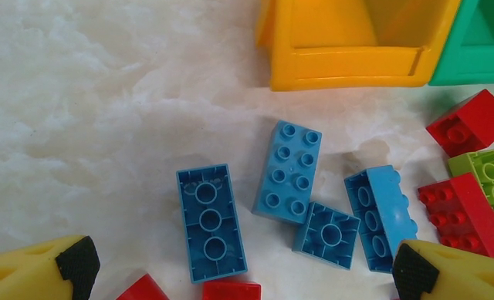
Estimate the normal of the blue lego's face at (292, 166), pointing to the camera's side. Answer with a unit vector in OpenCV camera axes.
[0.14, -0.32, -0.94]
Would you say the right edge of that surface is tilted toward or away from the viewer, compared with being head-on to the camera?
away
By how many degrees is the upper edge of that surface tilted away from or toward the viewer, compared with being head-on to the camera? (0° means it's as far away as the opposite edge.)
away by 16°
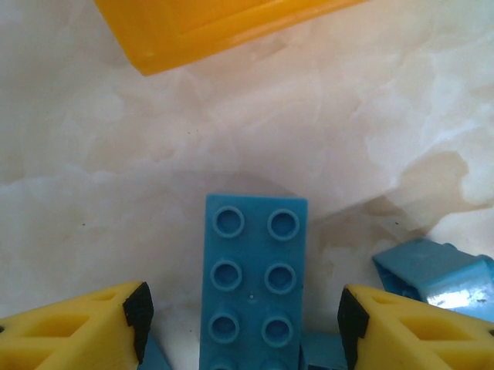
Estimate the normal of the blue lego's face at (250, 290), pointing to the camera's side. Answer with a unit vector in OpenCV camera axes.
[-0.06, 0.02, -1.00]
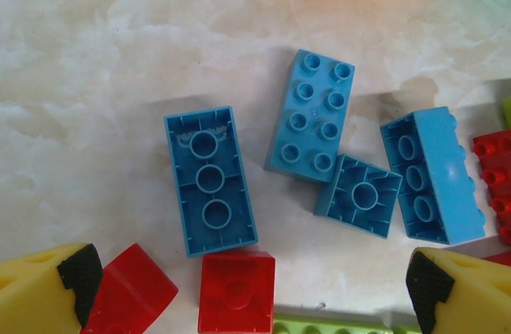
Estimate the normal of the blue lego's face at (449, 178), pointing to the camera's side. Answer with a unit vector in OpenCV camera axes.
[0.11, -0.10, -0.99]
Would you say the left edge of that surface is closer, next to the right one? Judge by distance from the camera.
yes
